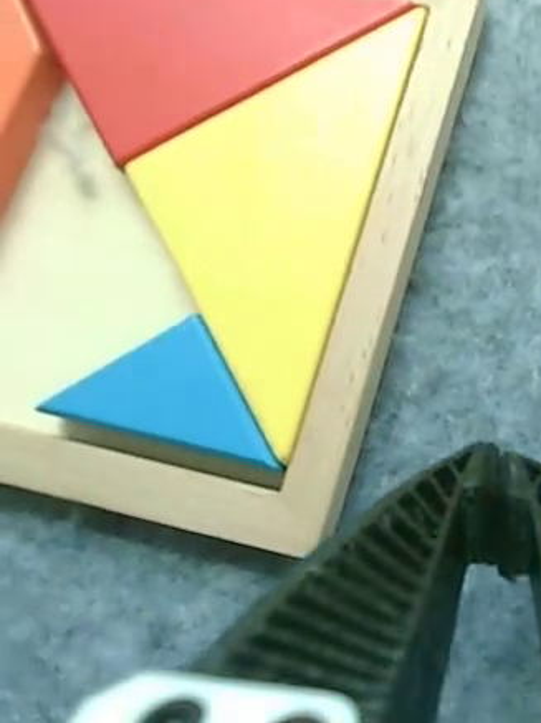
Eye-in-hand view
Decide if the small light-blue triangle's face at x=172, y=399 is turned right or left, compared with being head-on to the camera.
left
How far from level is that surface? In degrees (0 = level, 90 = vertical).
1°
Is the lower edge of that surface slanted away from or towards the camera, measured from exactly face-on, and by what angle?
7° towards
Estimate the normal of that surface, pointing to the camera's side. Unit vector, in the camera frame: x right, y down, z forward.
(-0.33, -0.16, -0.93)
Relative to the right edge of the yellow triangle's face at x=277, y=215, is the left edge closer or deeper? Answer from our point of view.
deeper
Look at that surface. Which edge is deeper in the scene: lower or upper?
upper
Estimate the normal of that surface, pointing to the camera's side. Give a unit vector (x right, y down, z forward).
(-0.33, -0.16, -0.93)
